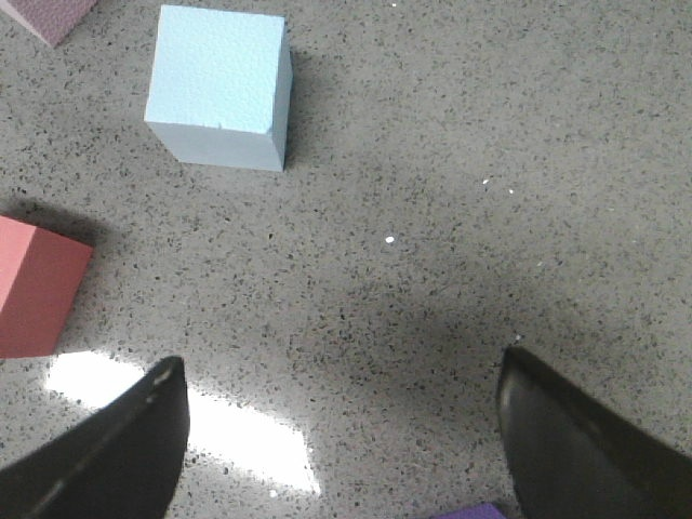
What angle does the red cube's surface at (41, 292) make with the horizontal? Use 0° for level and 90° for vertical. 88 deg
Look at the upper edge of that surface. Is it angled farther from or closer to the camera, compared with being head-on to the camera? closer
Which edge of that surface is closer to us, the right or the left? left
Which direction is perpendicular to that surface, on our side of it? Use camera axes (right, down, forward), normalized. [0.96, 0.28, -0.04]
